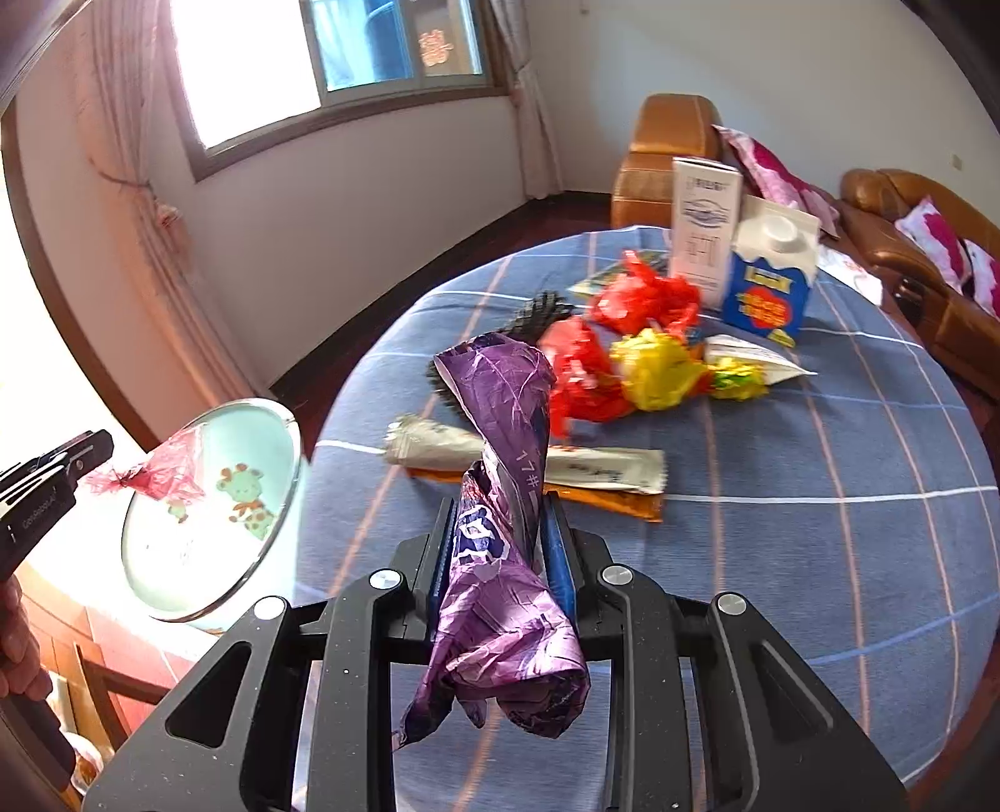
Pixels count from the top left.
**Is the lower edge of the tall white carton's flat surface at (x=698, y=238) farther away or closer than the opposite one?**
Farther away

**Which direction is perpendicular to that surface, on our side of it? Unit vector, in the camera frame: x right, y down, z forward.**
x=-0.44, y=0.65, z=-0.62

